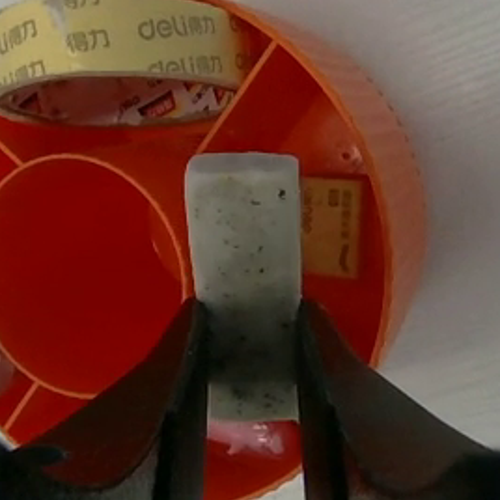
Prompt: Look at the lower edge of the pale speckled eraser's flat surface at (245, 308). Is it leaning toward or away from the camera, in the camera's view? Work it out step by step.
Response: Normal (right, down, forward): (0.01, 0.31, -0.95)
Result: away

